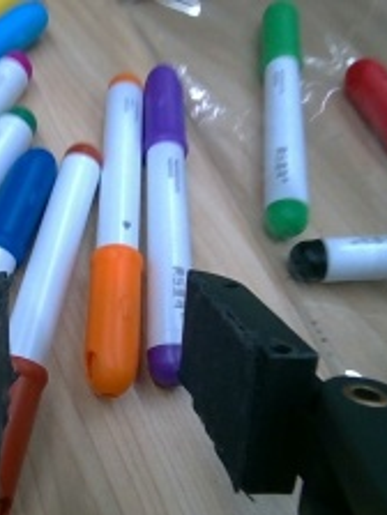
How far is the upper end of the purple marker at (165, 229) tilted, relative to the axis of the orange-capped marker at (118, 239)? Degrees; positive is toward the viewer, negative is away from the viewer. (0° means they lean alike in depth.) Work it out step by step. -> Ends: upper (164, 65); lower (166, 385)
Axis, lower to upper (right, down, forward): [-0.03, -0.86, 0.50]
Other ends: upper (126, 74); lower (110, 396)
Other axis, lower to upper: [-0.03, -0.86, 0.51]
Result: 1
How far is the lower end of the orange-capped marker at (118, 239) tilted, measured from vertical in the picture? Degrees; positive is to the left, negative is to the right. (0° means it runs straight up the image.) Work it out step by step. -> Ends: lower (110, 396); upper (126, 74)
Result: 3
